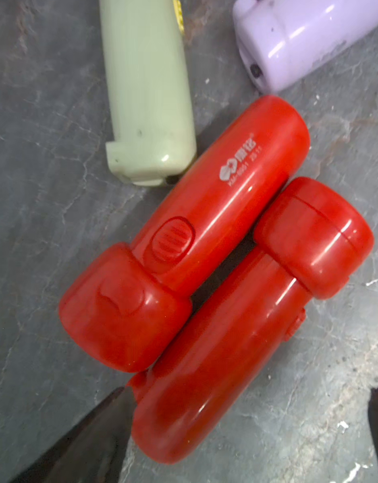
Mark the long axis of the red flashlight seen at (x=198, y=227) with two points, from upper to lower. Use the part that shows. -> (x=296, y=111) and (x=89, y=354)
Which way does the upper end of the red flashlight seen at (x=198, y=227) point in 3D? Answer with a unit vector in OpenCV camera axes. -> x=0.66, y=-0.75, z=-0.01
